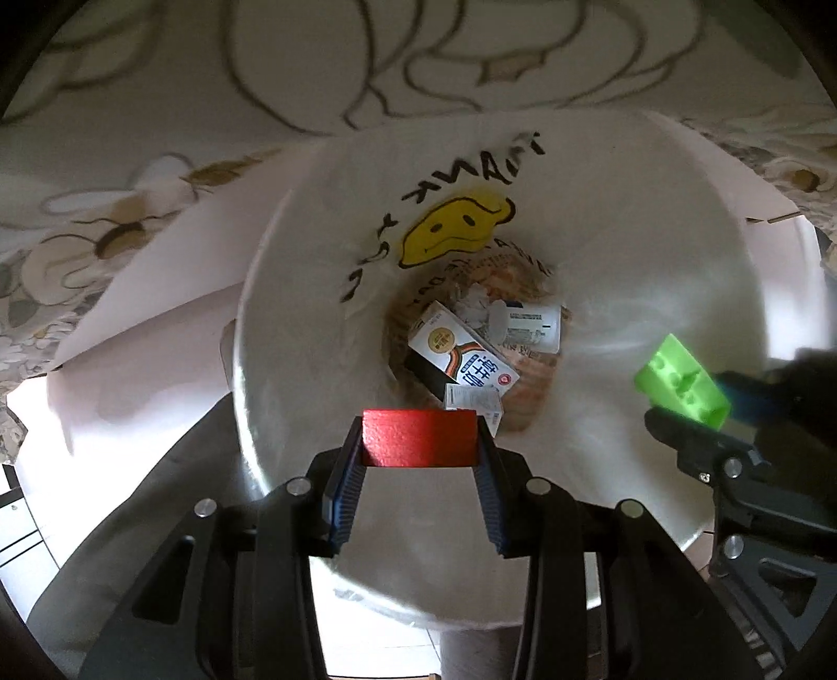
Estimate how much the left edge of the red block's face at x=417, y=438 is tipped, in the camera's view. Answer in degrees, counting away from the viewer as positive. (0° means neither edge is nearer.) 2
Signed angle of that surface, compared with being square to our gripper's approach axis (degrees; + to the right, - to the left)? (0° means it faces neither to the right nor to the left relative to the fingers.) -2
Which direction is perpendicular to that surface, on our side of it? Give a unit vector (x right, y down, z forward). [-0.02, -0.23, -0.97]
